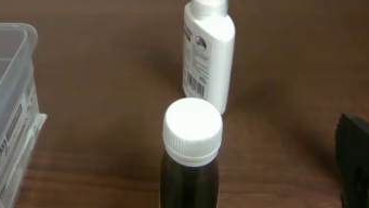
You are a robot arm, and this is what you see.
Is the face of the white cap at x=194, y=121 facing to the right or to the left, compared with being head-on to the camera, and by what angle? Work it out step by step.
Normal (right, down, forward): x=0.05, y=-0.71, z=-0.70
Result: 5° to the right

